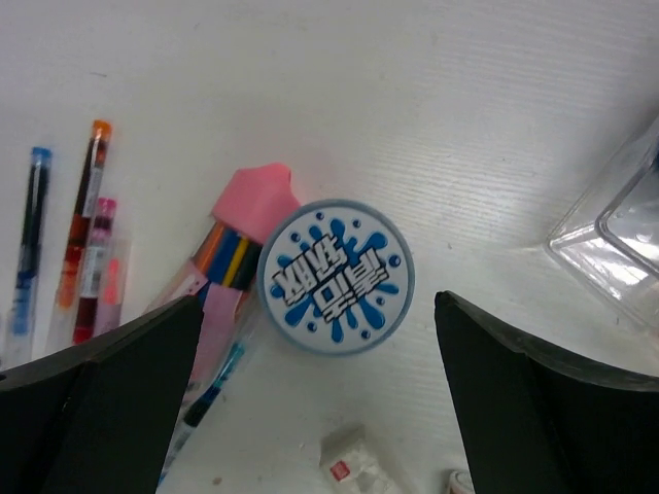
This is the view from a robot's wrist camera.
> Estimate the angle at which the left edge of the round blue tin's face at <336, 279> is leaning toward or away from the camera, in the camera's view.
away by 2 degrees
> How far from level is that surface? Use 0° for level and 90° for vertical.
0 degrees
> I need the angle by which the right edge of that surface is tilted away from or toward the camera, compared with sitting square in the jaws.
toward by 2 degrees
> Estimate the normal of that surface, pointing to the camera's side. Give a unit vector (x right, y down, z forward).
(-0.05, -0.08, -1.00)
